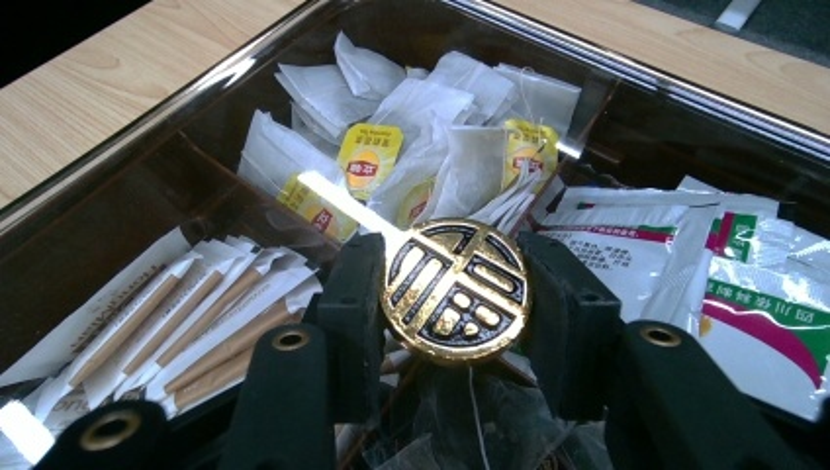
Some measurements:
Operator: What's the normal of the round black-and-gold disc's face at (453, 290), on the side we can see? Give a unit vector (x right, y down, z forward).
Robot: x=-0.07, y=-0.60, z=-0.80
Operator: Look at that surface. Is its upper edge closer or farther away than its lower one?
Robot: Farther away.
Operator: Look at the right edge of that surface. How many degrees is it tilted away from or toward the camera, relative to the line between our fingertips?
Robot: Toward by 4 degrees.
